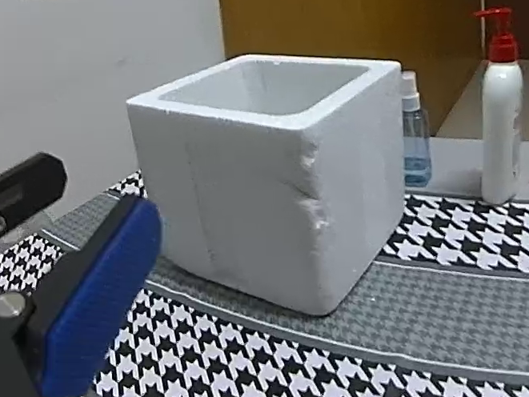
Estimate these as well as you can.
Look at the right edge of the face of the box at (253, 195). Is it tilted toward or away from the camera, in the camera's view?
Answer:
toward the camera
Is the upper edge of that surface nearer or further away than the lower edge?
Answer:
nearer
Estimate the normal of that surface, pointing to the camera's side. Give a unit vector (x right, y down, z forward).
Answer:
(-0.55, 0.46, -0.69)
